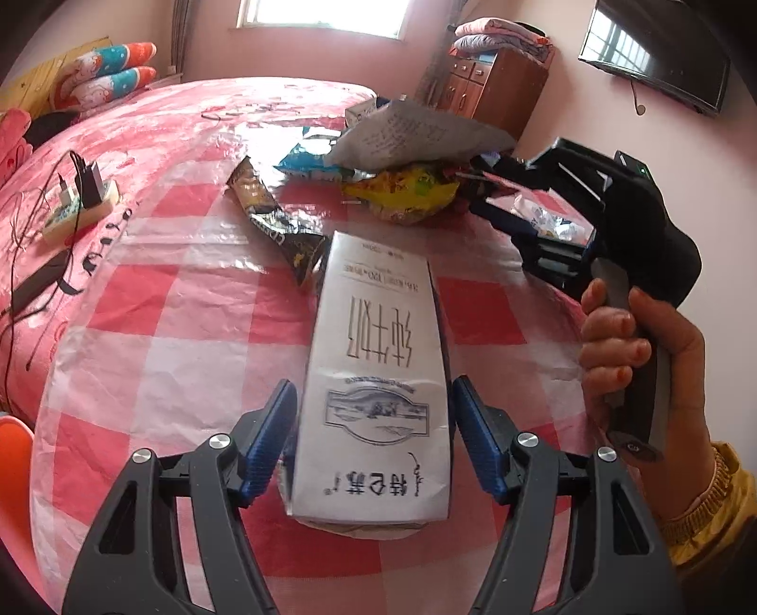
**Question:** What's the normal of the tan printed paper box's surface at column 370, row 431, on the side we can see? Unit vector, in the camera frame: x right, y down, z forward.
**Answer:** (0.26, -0.56, -0.79)

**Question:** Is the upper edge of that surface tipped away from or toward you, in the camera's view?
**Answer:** away

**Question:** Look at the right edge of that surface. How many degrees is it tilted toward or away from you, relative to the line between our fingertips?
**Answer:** away by 13°

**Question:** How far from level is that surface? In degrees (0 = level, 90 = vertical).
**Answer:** 4°

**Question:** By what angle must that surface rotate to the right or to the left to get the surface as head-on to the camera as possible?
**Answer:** turn it left by 14°

